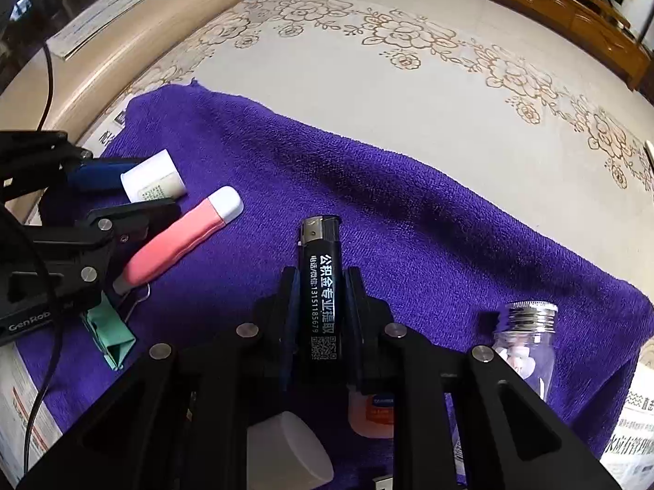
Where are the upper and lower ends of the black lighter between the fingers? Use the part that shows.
(320, 215) and (319, 382)
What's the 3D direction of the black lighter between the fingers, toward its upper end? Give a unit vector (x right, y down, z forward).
[0.00, -0.95, 0.32]
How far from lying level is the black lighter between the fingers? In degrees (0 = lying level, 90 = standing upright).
0°
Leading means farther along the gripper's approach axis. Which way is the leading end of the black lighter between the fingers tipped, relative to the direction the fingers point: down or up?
up
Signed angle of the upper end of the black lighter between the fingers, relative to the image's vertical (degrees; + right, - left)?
1
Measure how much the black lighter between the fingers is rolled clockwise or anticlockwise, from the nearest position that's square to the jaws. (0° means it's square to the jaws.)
1° clockwise
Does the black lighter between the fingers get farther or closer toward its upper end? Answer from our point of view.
farther
